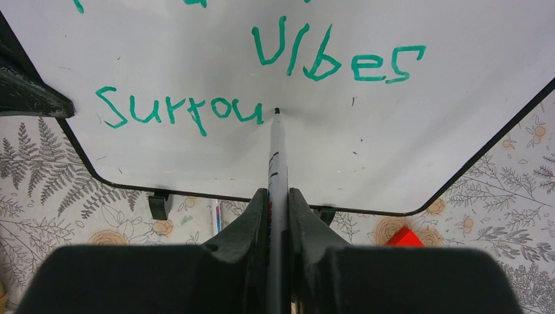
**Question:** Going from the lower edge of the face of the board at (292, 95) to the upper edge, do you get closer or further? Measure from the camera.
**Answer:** closer

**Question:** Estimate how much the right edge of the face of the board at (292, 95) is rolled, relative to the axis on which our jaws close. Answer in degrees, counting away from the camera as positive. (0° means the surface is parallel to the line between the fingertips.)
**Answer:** -2

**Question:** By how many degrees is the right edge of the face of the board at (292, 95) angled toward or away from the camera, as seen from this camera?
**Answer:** 0°

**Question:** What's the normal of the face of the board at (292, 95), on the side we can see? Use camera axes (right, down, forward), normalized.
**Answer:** (-0.04, 0.76, -0.65)

